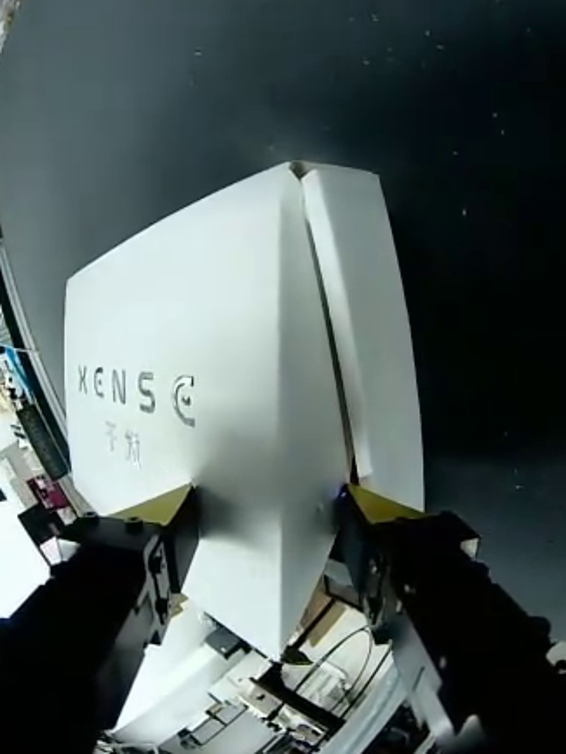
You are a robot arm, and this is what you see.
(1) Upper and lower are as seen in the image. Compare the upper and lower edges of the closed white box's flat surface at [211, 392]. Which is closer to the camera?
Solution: Upper
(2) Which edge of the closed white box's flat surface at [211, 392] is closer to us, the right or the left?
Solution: Right
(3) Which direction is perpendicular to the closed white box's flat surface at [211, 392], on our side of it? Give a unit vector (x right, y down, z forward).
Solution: [-0.64, 0.11, -0.76]
